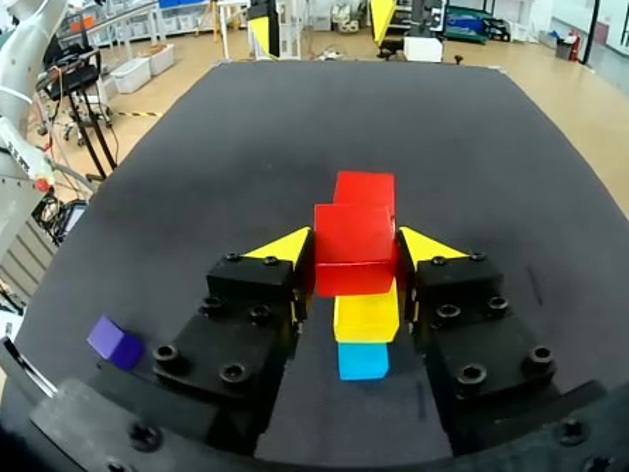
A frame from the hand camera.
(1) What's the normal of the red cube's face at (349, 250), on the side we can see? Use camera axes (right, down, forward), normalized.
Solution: [-0.12, -0.59, -0.80]
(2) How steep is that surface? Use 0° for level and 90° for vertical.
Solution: 3 degrees
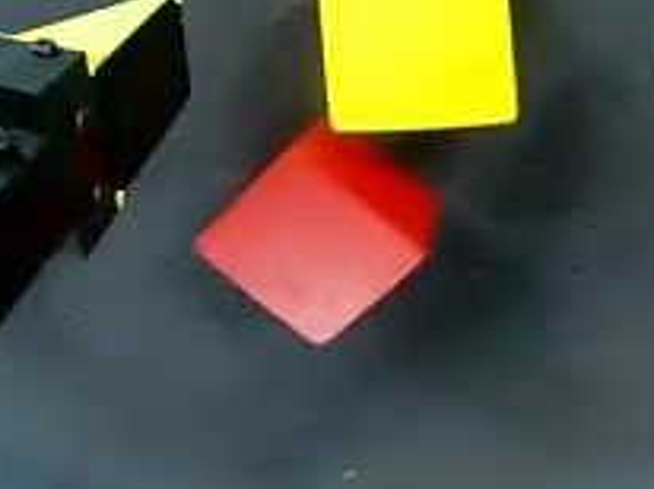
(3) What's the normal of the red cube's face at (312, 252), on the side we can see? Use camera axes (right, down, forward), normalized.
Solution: [-0.23, 0.39, -0.89]
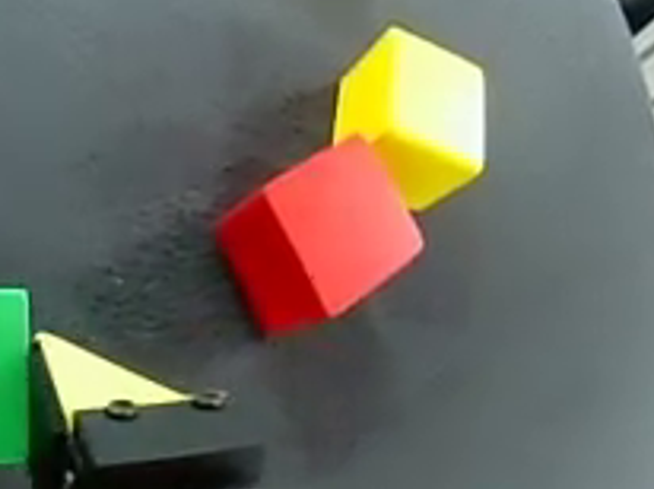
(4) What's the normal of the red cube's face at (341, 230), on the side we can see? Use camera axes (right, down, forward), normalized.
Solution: [0.47, -0.24, -0.85]
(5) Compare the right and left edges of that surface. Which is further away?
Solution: Right
